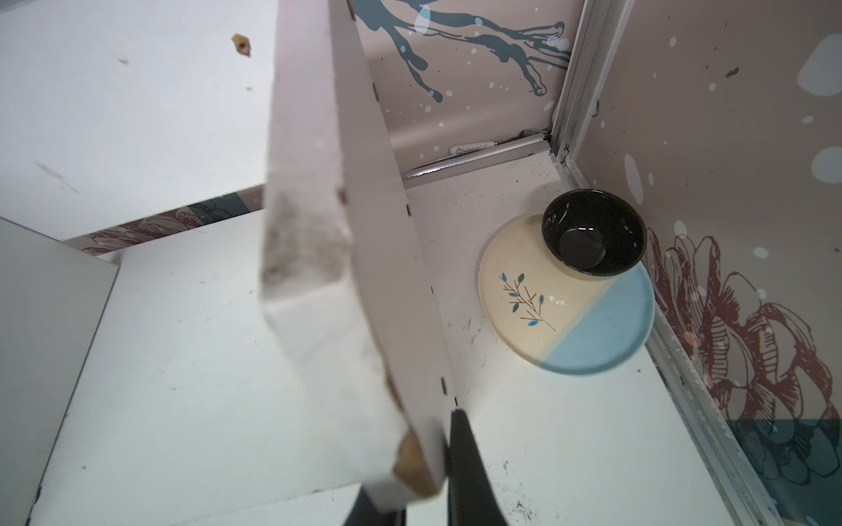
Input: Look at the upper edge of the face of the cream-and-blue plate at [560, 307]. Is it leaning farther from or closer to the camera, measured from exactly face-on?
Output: Farther from the camera.
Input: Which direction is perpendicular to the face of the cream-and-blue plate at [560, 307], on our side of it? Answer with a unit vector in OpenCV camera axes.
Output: (-0.16, -0.42, -0.89)
